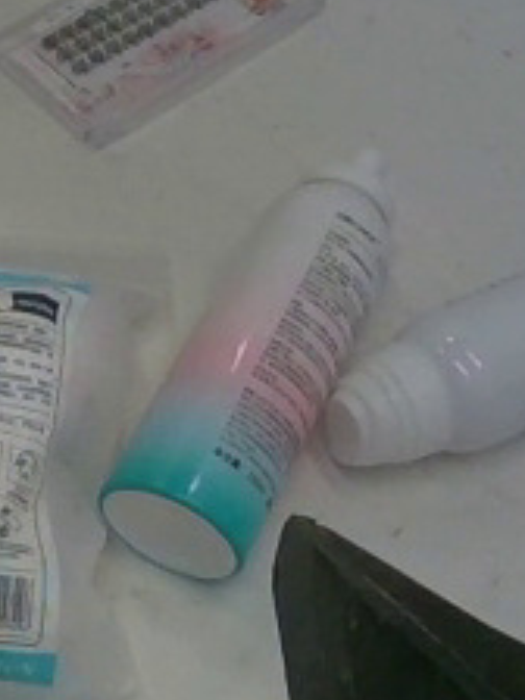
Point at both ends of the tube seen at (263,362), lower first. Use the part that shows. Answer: (158,563) and (372,151)
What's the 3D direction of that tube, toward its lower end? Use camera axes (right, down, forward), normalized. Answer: (-0.38, 0.74, -0.56)
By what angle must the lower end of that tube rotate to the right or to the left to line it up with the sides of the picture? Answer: turn it 27 degrees to the right
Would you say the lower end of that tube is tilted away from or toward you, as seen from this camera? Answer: toward me
